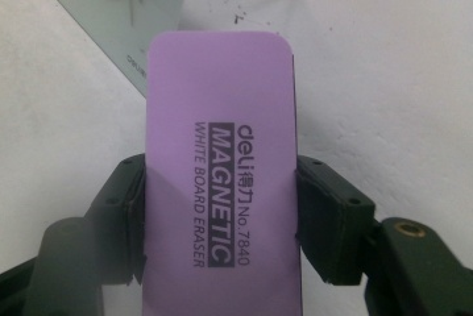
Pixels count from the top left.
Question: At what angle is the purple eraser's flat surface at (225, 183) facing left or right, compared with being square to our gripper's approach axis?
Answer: left by 3°

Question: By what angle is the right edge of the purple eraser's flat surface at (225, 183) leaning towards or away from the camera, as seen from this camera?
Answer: away from the camera by 4°

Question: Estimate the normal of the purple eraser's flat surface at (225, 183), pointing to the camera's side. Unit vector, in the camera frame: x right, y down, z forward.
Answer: [0.10, -0.06, -0.99]

